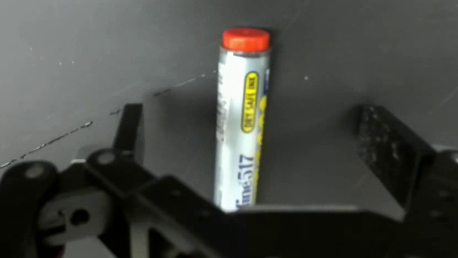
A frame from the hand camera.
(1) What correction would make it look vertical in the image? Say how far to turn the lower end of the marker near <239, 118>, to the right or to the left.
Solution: Turn it 6 degrees right
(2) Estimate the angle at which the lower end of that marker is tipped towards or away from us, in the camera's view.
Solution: 27 degrees away
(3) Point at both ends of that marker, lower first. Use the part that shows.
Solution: <230, 212> and <248, 28>
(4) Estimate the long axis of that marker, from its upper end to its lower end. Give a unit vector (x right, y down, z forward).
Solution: (-0.09, 0.89, 0.46)
